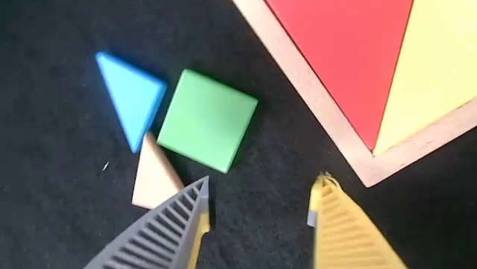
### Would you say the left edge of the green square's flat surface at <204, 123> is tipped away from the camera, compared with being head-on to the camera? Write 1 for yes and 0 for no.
1

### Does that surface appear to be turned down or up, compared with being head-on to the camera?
down

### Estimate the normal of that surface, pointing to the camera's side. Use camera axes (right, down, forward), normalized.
[-0.14, 0.19, -0.97]

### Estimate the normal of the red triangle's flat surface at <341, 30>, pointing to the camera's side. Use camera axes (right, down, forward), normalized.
[-0.14, 0.18, -0.97]

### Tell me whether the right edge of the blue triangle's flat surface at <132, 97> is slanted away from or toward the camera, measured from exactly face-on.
toward the camera

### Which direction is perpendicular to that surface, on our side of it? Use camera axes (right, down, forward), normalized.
[-0.16, 0.20, -0.97]

